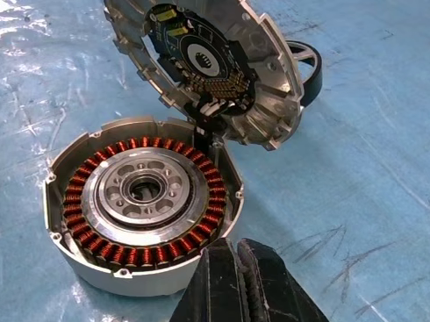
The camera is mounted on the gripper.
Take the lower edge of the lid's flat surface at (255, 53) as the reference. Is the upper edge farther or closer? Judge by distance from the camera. Closer
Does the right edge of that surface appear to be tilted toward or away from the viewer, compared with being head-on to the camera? Toward the viewer
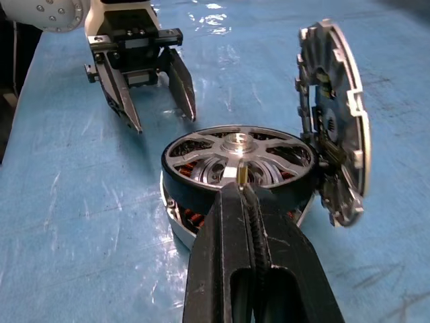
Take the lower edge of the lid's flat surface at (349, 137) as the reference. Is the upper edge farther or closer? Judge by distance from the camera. Closer
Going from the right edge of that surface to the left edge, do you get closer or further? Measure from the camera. Further
